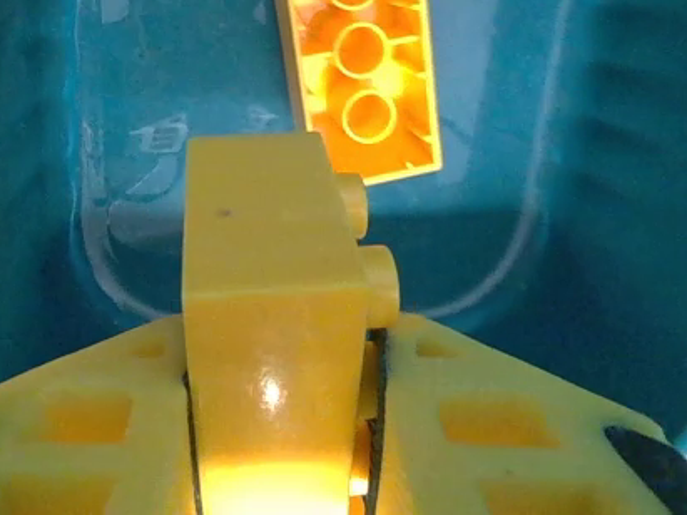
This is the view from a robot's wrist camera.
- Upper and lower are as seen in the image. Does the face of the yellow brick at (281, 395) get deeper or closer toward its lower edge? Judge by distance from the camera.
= Deeper
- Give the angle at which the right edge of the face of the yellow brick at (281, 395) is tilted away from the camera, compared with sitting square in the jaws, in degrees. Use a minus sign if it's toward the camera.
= 8
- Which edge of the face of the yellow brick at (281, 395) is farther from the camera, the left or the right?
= Right
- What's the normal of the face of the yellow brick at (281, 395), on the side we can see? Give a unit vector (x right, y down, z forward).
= x=0.19, y=0.62, z=-0.76
